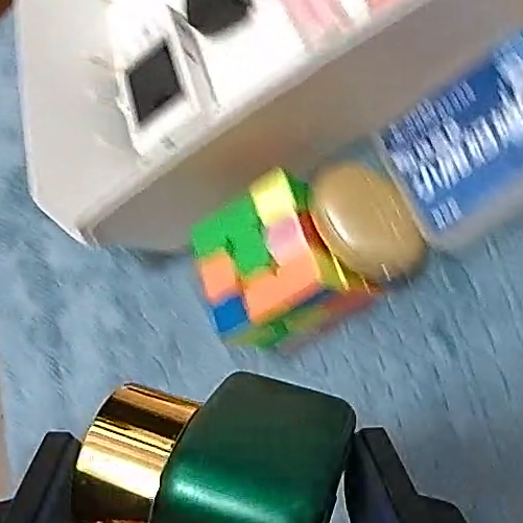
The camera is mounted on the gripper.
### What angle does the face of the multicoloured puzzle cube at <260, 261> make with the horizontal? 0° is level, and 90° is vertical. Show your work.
Normal (right, down, forward): (-0.58, -0.17, -0.80)
Up: (-0.58, -0.18, -0.80)
Result: 1°

